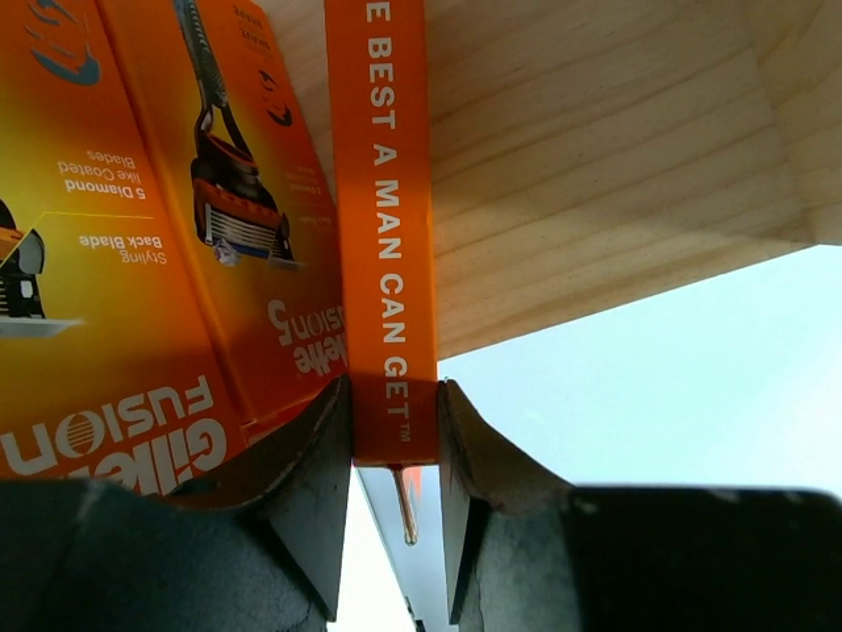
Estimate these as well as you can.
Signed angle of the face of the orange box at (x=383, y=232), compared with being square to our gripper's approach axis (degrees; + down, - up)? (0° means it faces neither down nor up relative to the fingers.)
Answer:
-42
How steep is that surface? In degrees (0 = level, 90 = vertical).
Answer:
73°
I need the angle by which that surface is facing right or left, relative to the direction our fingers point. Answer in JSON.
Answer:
{"direction": "left", "degrees": 2}
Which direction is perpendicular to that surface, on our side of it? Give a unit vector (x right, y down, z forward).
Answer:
(-0.04, 0.14, -0.99)
